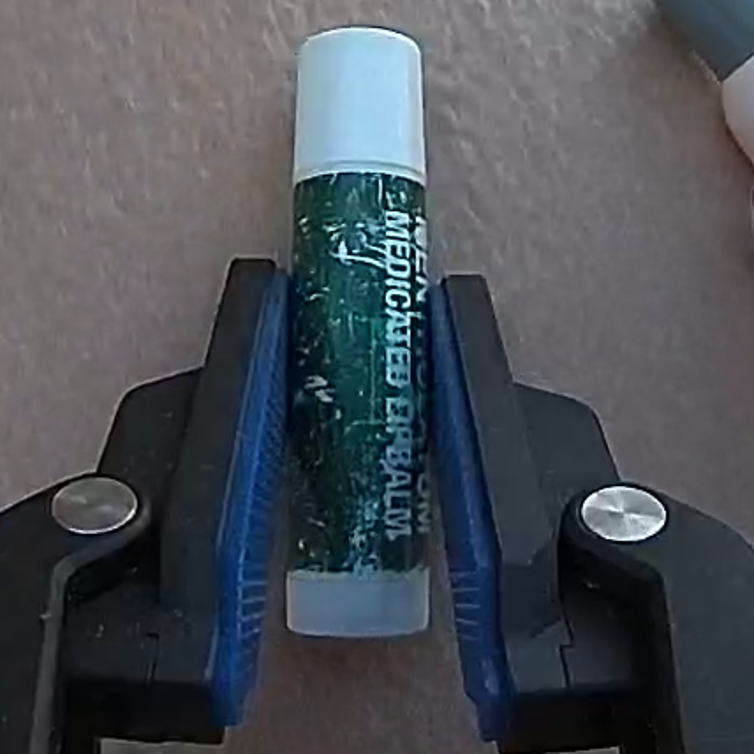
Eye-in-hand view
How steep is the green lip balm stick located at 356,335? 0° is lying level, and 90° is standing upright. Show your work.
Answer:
Ends: upper 363,27; lower 349,640
Axis, lower to upper (right, down, forward): (0.02, -0.99, 0.12)
Up: (0.21, -0.11, -0.97)
Result: 1 degree
